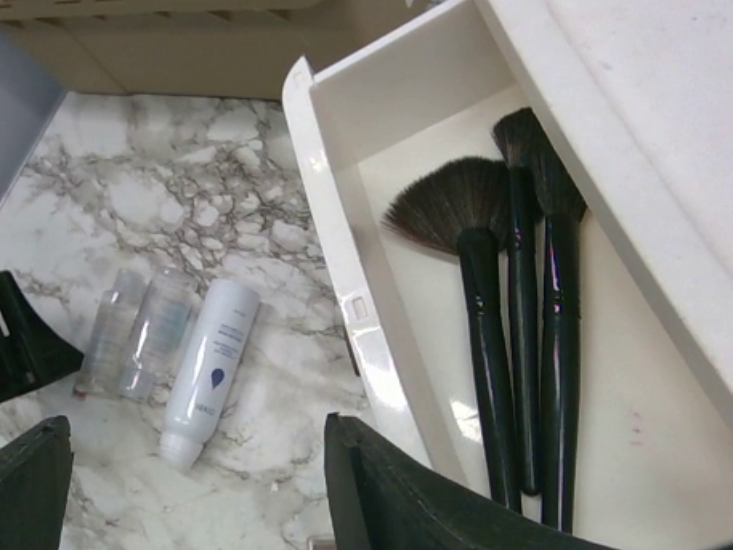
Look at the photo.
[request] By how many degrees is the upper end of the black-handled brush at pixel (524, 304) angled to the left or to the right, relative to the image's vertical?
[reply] left by 1°
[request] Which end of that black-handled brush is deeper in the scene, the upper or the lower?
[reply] upper
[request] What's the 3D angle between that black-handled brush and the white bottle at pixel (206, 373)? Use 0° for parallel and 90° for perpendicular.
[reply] 15°
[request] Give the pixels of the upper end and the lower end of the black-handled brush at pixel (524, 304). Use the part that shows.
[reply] (519, 109) and (528, 494)
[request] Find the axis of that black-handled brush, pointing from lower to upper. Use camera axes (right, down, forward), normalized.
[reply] [0.03, -0.93, 0.36]
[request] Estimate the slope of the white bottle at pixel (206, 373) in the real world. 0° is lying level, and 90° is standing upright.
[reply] 1°
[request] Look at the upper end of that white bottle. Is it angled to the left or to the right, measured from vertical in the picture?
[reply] right
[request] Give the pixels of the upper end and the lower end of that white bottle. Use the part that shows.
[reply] (238, 282) and (174, 466)
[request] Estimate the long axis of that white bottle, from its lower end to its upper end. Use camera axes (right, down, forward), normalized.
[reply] [0.28, -0.91, 0.31]
